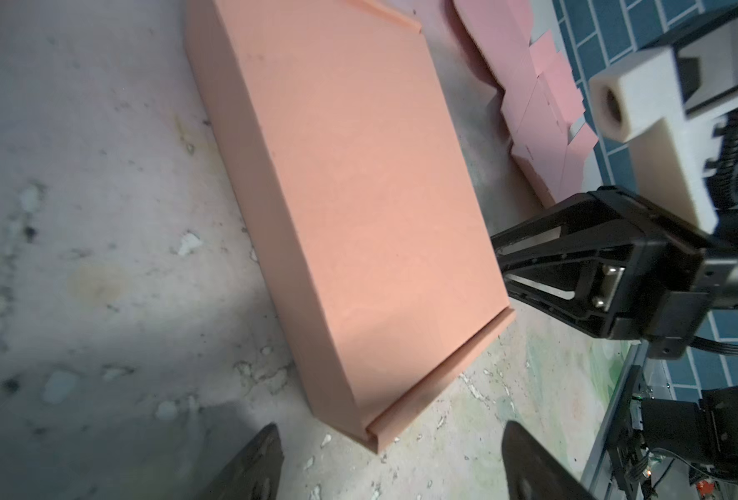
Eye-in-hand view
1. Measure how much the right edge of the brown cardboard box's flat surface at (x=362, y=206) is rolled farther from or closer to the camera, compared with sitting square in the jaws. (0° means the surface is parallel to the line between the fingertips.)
37 degrees farther
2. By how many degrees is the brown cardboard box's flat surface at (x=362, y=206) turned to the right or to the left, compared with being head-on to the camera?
35 degrees right
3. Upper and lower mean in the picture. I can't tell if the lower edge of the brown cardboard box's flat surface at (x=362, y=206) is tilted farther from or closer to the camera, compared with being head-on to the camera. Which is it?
closer
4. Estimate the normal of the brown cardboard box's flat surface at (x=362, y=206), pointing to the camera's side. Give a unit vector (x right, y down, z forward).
x=0.55, y=-0.25, z=-0.80
